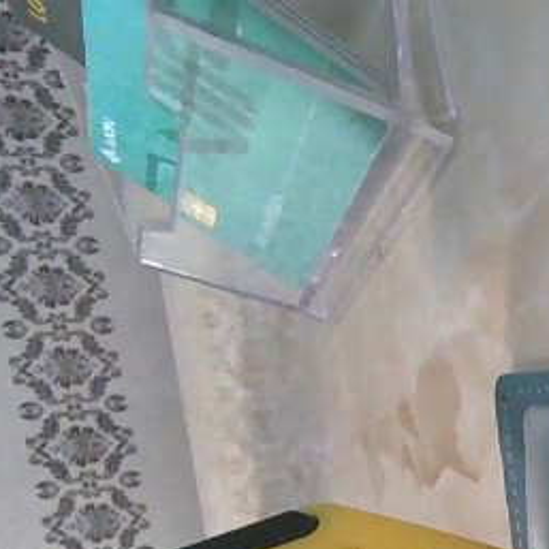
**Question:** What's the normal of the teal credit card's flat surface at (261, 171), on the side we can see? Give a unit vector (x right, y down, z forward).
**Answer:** [-0.37, 0.83, -0.41]

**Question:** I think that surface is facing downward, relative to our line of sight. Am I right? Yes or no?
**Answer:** yes

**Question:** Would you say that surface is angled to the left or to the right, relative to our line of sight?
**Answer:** to the left

